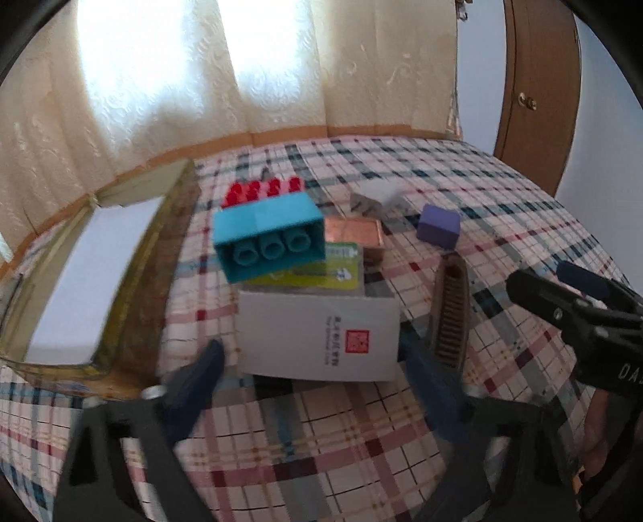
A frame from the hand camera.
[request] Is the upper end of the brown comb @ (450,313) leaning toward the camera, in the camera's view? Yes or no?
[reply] No
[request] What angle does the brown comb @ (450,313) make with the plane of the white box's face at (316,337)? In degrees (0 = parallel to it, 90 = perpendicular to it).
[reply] 36°
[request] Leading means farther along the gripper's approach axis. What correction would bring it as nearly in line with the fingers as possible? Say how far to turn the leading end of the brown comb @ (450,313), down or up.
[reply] Turn it down by 33°
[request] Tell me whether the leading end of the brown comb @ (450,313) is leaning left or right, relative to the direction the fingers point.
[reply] Right
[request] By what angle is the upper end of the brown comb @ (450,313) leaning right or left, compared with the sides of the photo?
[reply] Right by 2°
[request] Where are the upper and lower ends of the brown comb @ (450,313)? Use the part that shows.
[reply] (450,250) and (445,374)
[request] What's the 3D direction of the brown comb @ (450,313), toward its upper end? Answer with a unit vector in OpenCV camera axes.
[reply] [0.35, -0.65, 0.67]
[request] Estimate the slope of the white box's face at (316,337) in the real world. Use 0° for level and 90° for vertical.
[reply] 38°
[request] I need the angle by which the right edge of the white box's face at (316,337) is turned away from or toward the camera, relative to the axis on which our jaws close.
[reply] Toward by 3°
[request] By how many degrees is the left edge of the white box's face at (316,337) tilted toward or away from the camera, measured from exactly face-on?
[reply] Away by 2°
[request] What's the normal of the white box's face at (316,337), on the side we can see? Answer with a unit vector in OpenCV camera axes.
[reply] [-0.01, -0.14, -0.99]
